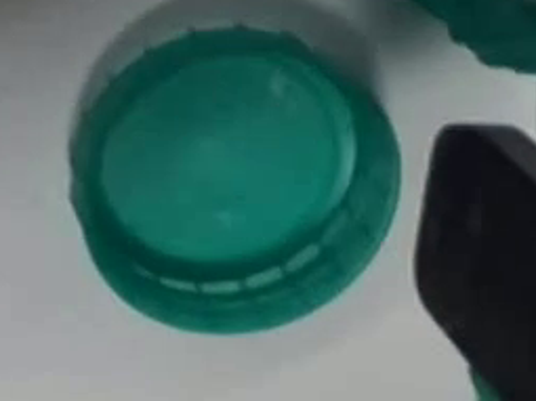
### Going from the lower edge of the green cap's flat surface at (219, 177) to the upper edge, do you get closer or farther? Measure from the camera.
Closer.

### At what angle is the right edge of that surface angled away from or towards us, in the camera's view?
Away from us by 16 degrees.

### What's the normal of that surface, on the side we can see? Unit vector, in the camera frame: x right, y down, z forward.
(0.27, 0.42, -0.87)

